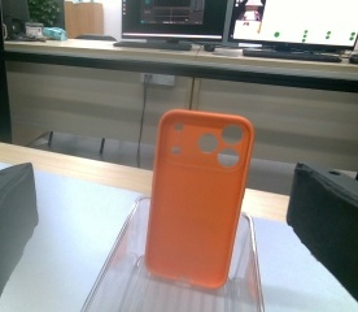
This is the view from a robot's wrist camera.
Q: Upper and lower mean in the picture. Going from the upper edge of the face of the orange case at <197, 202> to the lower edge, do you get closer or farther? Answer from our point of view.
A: farther
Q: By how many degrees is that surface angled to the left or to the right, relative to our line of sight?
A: left by 1°
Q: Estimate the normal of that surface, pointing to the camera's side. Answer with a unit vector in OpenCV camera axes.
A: (-0.07, 0.20, -0.98)
